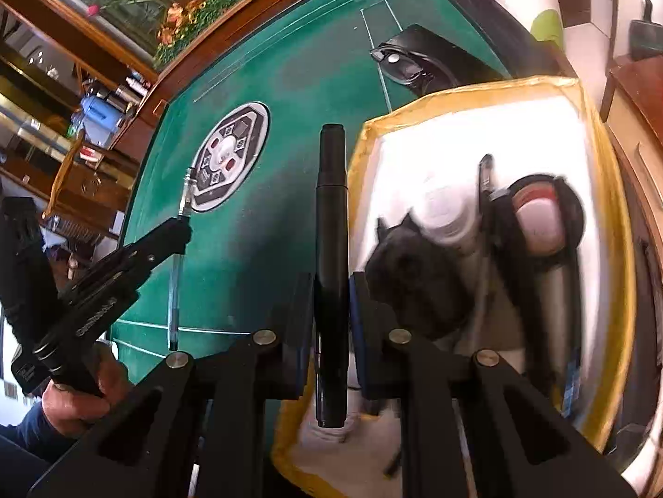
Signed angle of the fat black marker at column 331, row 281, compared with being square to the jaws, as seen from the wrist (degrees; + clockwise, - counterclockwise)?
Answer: 0
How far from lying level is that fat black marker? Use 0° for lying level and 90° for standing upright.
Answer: 7°.
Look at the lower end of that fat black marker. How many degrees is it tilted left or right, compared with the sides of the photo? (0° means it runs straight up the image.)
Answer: 0°.
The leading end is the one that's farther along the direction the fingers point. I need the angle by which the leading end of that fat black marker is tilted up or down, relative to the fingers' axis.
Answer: Up by 56°.
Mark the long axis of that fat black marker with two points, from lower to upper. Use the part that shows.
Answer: column 330, row 436 and column 332, row 123
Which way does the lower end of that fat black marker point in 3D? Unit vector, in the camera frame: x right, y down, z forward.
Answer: (-0.01, 0.98, -0.17)
